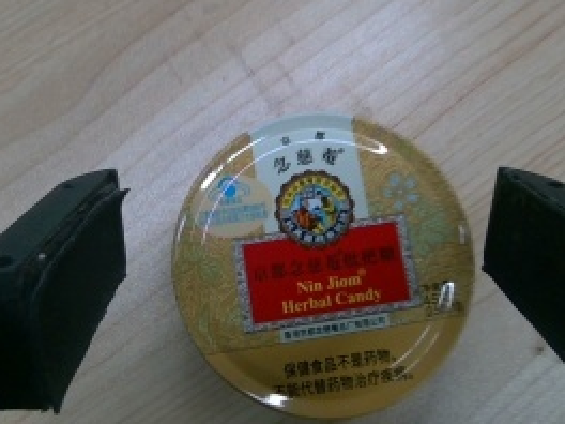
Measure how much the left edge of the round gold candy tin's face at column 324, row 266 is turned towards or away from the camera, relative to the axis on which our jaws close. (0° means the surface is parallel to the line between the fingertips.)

away by 1°

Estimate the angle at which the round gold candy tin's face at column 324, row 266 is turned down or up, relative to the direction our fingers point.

up by 28°

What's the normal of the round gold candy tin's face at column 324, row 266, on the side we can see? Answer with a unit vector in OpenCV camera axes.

(0.03, -0.08, -1.00)

